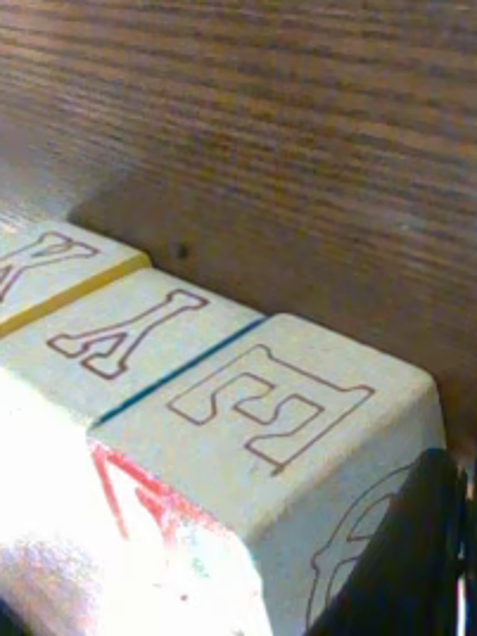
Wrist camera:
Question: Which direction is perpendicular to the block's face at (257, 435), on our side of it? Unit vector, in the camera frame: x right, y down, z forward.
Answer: x=-0.16, y=-0.86, z=-0.49

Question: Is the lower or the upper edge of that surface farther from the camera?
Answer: upper

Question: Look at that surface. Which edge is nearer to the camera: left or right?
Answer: right

